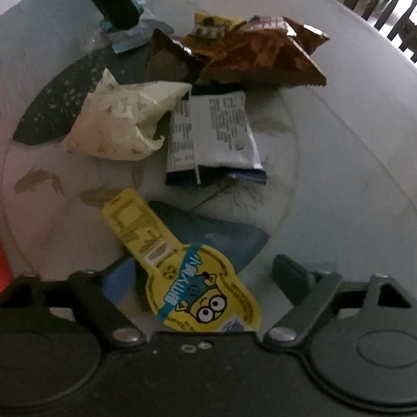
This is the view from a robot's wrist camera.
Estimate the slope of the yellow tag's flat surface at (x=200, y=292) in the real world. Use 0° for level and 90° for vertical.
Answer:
2°.
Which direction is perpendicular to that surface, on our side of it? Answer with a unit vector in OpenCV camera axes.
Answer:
(0.02, -0.24, -0.97)
